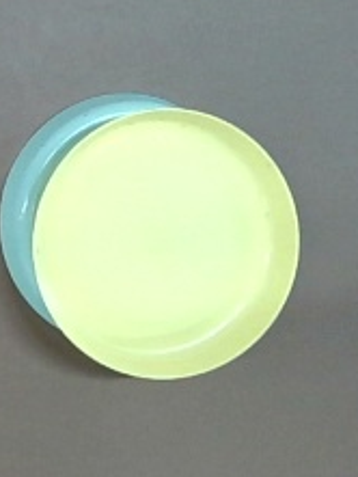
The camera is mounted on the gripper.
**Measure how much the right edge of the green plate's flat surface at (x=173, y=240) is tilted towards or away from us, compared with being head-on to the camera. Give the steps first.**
Normal (right, down, forward): [0.46, 0.12, -0.88]
Result: 27° away.

